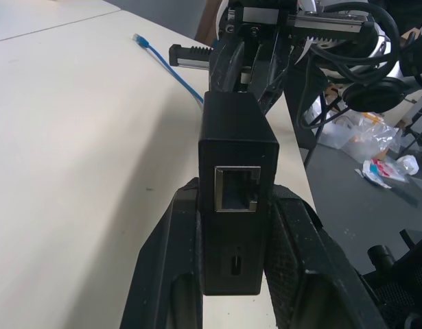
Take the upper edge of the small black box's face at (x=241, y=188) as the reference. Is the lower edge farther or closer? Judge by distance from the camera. Farther.
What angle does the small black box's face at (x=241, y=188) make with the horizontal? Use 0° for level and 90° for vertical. 68°.
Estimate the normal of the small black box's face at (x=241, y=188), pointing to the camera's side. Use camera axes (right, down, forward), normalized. x=0.01, y=0.26, z=-0.97
